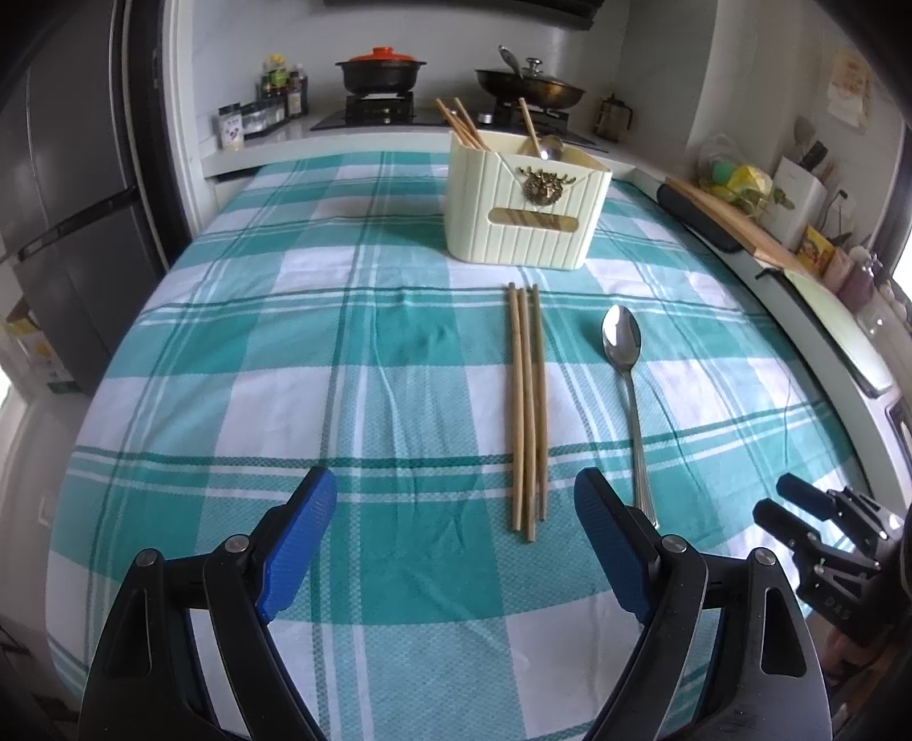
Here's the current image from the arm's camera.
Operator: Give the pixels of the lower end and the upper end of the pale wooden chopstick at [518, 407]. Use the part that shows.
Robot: [517, 531] and [513, 282]
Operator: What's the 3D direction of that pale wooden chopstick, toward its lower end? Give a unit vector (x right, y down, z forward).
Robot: [-0.10, 0.75, -0.66]
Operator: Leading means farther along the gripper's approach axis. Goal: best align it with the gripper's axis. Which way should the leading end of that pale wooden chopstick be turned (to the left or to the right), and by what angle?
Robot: Turn it left by 7°
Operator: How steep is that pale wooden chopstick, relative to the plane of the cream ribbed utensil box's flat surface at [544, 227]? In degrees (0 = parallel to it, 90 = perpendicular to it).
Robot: 80°
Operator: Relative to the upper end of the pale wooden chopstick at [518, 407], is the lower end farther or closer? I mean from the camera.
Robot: Closer
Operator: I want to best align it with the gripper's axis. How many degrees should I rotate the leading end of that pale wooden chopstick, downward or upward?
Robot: Turn it down by 34°
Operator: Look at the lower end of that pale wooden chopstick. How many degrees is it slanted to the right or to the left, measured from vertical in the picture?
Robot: Right by 1°
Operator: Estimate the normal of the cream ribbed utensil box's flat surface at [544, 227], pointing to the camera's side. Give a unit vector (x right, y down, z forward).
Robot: [0.08, 0.76, -0.65]
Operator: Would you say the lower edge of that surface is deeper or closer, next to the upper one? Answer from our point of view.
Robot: Deeper
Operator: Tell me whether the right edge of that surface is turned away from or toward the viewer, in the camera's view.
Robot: Away
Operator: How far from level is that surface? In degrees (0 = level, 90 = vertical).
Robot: 89°
